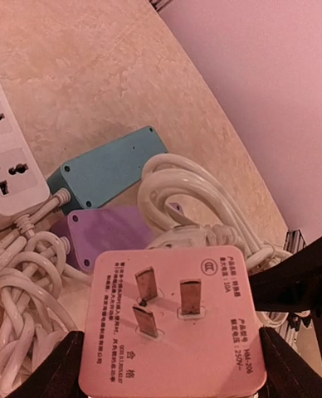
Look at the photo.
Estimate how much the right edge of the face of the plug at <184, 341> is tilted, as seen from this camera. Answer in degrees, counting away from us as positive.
0

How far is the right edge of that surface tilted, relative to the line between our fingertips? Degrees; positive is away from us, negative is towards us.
-2

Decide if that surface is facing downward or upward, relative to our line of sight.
up

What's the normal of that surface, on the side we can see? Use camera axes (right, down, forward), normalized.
x=-0.06, y=-0.74, z=-0.67

